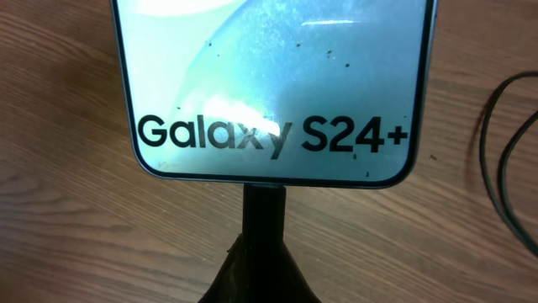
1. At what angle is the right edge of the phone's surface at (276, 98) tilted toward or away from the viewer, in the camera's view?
Toward the viewer by 6°
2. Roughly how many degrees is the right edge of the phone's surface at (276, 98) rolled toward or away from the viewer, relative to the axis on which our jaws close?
Toward the viewer by 7°
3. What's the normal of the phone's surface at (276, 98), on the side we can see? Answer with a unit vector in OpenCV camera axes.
x=-0.13, y=0.28, z=-0.95
